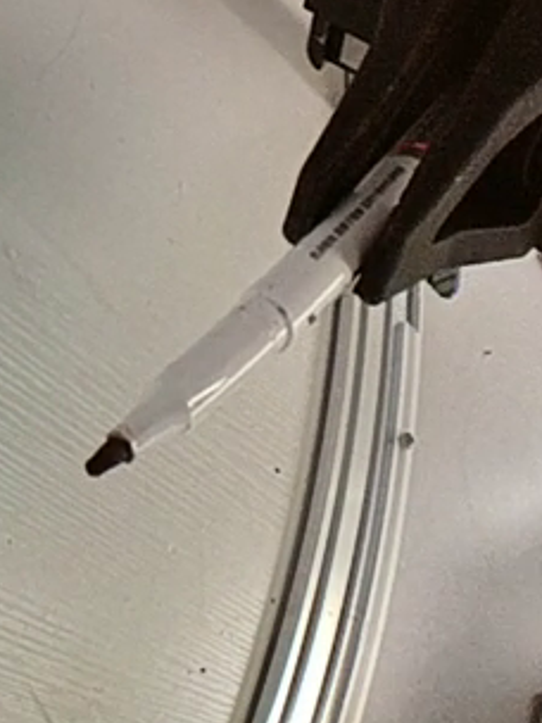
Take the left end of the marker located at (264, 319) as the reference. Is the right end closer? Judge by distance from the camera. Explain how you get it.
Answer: Ends: right (424, 146); left (90, 475)
Axis, left to right (right, down, forward): [0.60, -0.58, 0.55]
Result: no
